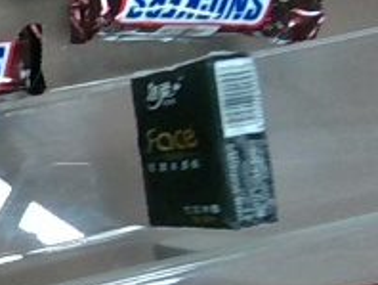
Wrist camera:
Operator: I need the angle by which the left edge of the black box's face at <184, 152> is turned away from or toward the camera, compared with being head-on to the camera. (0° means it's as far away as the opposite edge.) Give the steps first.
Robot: Normal (right, down, forward): x=-0.75, y=0.14, z=-0.65
Result: 49 degrees away
